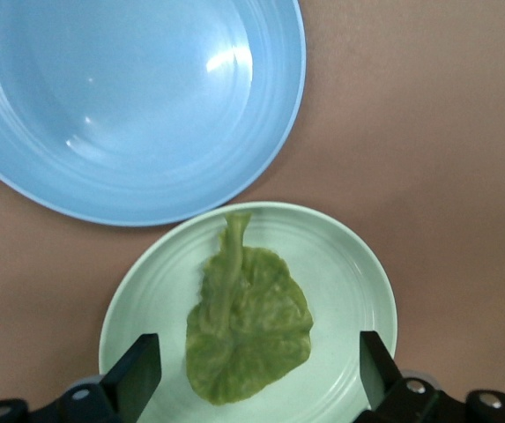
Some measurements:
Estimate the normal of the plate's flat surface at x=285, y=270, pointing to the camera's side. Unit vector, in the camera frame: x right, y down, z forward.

(0.05, 0.17, -0.98)

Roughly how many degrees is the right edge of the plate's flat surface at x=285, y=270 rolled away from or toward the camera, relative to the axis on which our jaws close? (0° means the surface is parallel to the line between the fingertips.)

8 degrees away

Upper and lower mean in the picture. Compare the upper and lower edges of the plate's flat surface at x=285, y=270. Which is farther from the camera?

lower

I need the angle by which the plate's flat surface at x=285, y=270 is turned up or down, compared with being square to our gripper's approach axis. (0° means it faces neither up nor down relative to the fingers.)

4 degrees down

